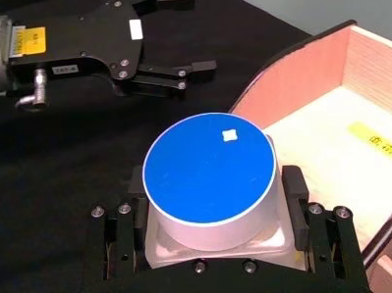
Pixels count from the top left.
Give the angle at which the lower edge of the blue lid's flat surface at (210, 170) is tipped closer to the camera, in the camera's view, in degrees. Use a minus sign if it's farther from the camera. 37
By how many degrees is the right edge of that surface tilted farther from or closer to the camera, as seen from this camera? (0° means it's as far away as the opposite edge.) 10° closer to the camera.
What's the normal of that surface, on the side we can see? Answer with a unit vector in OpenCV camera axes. x=-0.16, y=-0.65, z=-0.75
